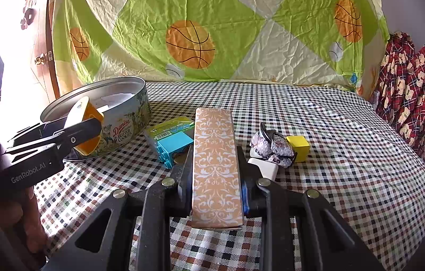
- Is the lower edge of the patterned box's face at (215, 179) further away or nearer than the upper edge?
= nearer
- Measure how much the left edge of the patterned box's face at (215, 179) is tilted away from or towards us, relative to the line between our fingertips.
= towards by 2°
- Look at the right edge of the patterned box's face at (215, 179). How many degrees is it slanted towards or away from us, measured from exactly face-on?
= away by 2°
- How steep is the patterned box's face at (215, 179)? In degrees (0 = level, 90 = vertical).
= 21°
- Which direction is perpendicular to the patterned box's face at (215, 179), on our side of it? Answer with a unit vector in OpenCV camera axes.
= x=0.02, y=-0.57, z=-0.82
